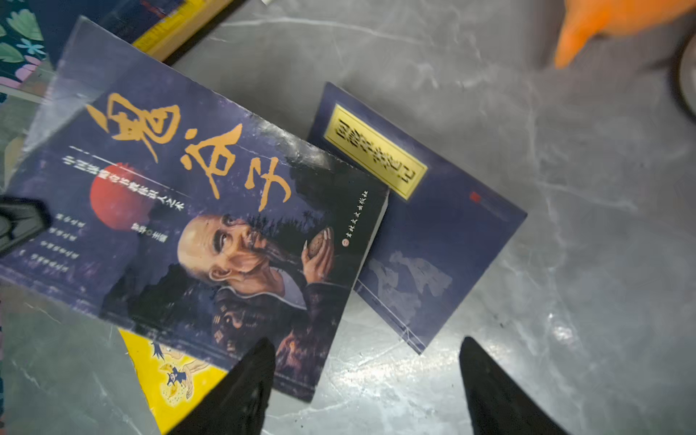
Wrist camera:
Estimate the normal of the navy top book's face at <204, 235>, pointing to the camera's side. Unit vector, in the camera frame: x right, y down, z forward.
[0.06, 0.00, -1.00]

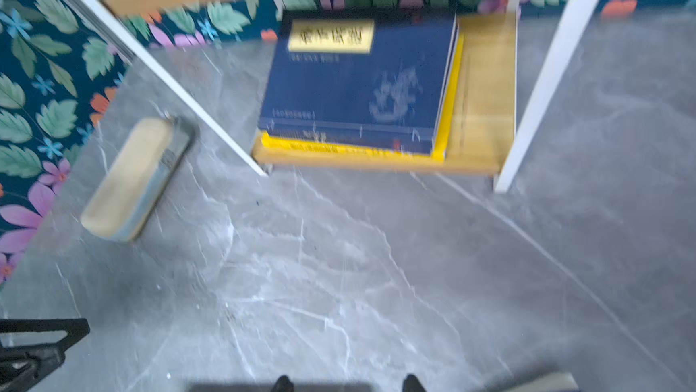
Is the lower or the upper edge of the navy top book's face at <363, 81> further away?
The upper edge.

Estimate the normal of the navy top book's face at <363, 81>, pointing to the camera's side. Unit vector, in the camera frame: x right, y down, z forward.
[-0.24, -0.29, -0.92]

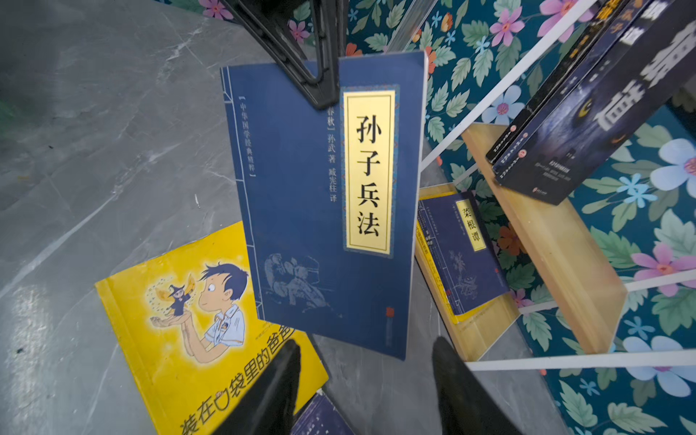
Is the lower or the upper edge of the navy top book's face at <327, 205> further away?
The lower edge.

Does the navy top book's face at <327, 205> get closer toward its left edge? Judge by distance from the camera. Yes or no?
No.

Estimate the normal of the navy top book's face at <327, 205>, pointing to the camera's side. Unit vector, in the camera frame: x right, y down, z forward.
[-0.38, 0.31, -0.87]

